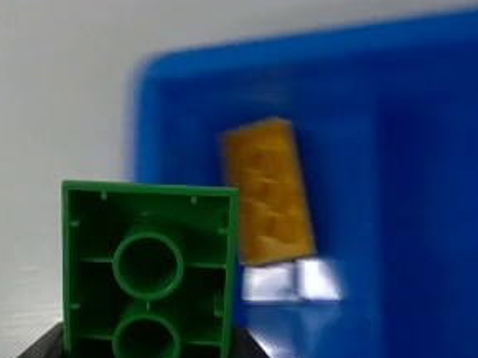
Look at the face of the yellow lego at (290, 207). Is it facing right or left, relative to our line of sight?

left

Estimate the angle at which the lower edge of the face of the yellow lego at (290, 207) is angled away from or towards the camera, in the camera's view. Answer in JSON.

{"direction": "towards", "degrees": 7}

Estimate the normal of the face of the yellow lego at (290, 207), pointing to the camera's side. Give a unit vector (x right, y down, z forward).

(-0.23, -0.16, -0.96)

